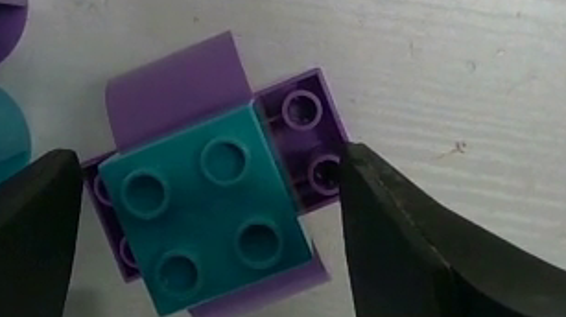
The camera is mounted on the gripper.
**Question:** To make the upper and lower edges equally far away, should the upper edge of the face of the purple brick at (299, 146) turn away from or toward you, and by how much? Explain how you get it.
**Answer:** Normal (right, down, forward): (-0.01, 0.12, -0.99)
Result: turn it 6° away from me

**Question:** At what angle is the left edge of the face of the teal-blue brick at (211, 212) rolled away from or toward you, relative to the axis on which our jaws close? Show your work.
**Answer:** Normal (right, down, forward): (0.01, 0.13, -0.99)
Line between the fingertips: (1.00, -0.02, 0.06)
Result: 3° away from me

